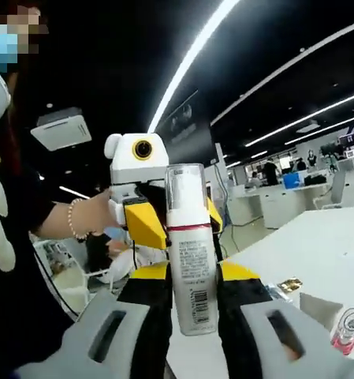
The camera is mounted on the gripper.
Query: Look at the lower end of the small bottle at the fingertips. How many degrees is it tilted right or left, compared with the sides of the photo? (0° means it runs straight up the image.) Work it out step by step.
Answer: Ends: lower 200,334; upper 183,164
Result: 6° right
